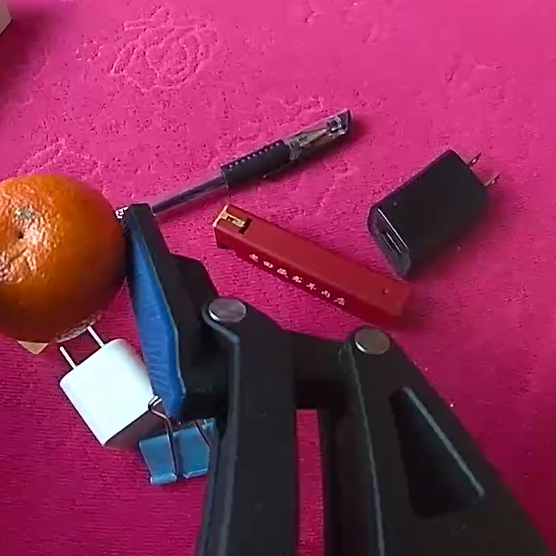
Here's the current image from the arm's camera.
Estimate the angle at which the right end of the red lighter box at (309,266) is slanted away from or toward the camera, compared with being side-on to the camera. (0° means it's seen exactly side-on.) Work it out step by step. Ends: right (401,313); left (216,218)
Axis, left to right (right, down, forward): [0.86, 0.48, -0.17]
Result: 8 degrees toward the camera
